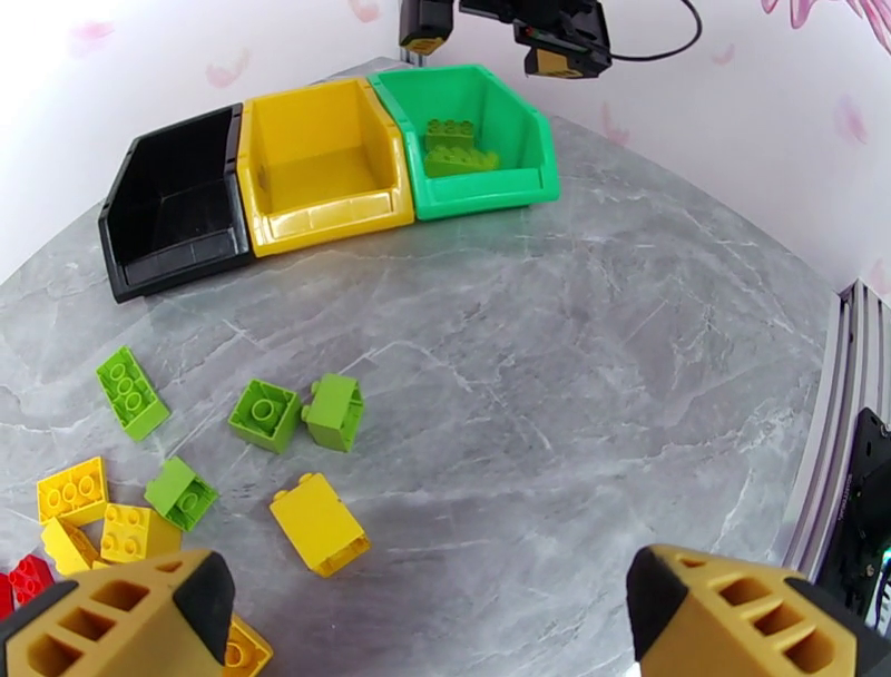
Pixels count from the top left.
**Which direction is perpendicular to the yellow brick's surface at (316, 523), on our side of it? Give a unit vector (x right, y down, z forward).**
[0.02, -0.58, -0.81]

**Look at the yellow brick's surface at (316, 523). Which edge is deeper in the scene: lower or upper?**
Upper.

